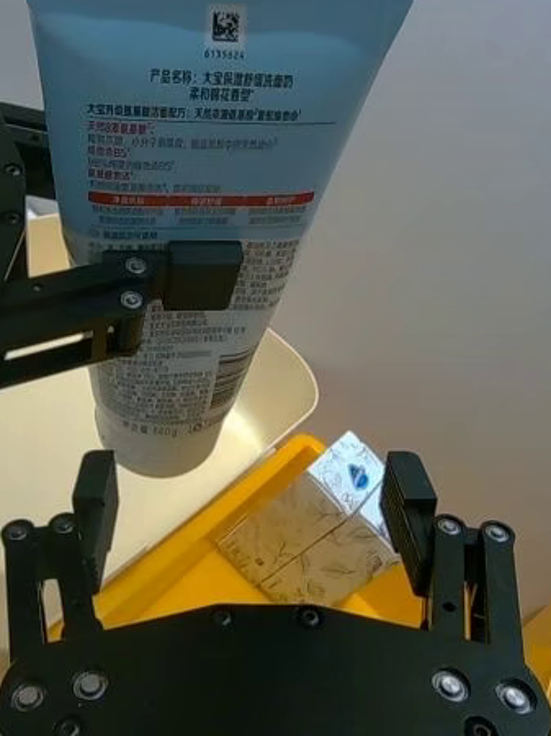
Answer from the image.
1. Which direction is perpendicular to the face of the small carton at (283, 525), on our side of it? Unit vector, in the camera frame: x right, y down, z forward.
x=-0.45, y=0.35, z=-0.82
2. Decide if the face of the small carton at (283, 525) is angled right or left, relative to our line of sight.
left
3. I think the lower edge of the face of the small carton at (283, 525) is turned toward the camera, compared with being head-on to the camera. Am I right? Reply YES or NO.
NO
